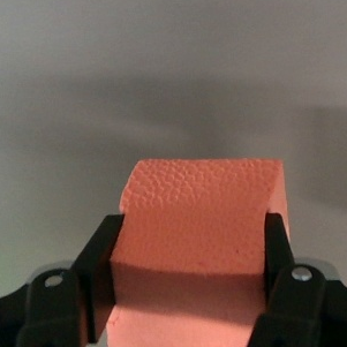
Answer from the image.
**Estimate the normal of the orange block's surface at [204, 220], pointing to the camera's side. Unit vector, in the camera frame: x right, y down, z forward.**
[-0.11, -0.77, -0.62]

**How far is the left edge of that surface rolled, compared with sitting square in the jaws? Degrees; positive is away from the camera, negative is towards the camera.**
3

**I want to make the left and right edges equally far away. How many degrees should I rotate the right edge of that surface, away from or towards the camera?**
turn it away from the camera by 6°

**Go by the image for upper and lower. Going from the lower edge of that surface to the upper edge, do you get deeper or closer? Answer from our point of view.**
deeper

